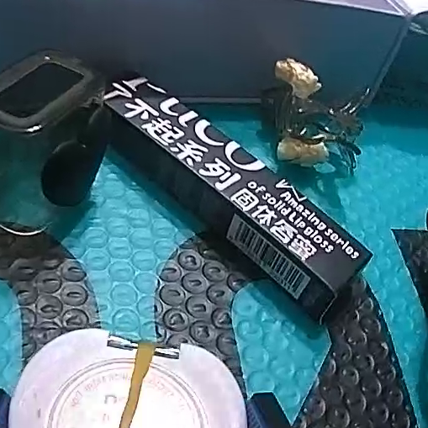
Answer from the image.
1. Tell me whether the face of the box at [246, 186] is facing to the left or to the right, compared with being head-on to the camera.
Right
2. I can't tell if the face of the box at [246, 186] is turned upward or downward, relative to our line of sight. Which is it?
Up
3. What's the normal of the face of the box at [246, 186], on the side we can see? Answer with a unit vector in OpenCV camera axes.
x=0.23, y=-0.65, z=-0.73
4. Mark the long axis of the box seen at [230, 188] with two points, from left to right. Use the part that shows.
[106, 89] and [348, 293]
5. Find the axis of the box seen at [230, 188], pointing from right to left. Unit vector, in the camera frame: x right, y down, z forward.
x=-0.71, y=-0.63, z=0.32
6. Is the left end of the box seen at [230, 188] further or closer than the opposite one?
Further
